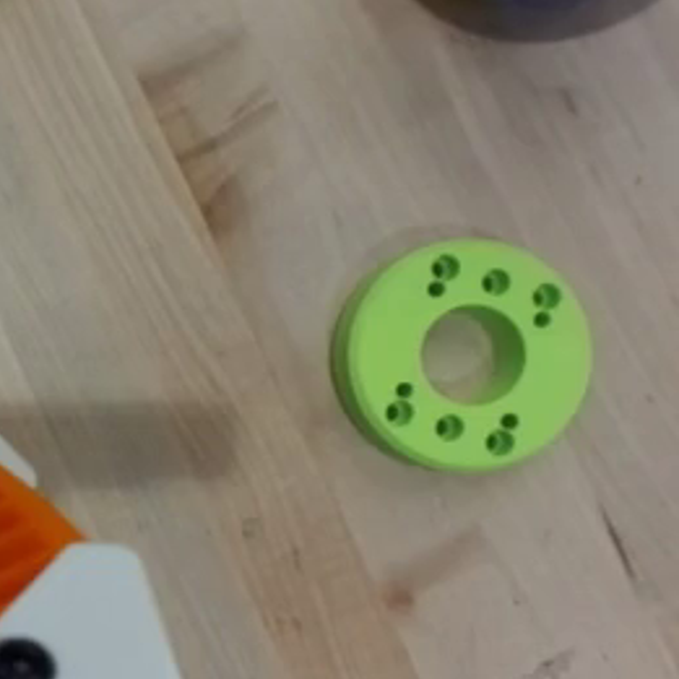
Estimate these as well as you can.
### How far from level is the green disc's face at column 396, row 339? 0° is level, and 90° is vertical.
0 deg

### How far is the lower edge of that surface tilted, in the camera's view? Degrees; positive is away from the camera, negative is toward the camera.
-5

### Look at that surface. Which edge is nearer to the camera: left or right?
left

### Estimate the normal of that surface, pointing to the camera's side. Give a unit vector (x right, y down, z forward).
(0.38, -0.08, -0.92)

